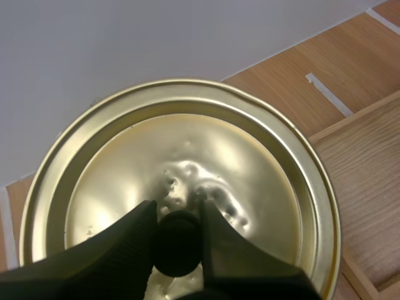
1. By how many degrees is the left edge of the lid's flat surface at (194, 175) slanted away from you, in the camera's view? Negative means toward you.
3
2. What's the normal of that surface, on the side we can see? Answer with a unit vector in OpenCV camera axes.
(-0.03, -0.15, -0.99)
